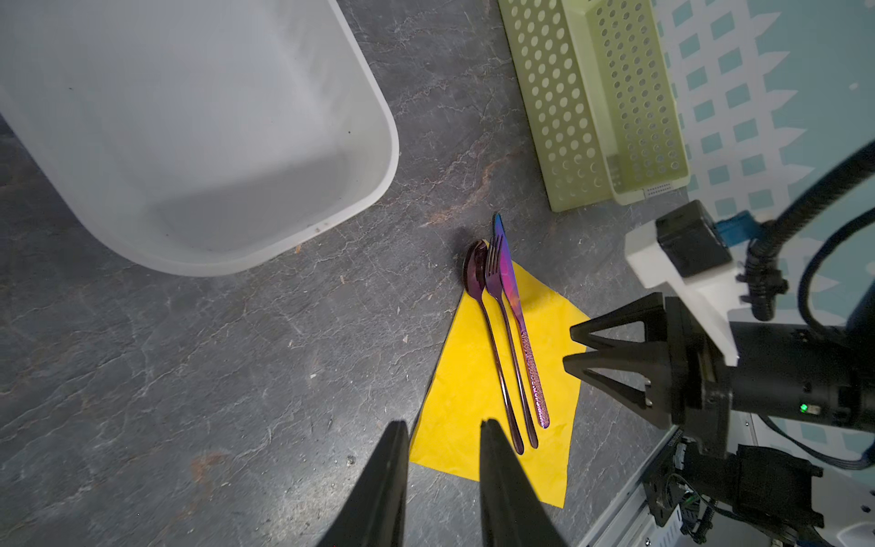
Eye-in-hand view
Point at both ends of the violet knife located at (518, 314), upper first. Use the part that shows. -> (494, 213) and (546, 428)
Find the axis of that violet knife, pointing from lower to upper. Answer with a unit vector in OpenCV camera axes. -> [-0.25, -0.97, -0.04]
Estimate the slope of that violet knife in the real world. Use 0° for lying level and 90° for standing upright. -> 0 deg
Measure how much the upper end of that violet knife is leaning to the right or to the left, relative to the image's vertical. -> 14 deg left
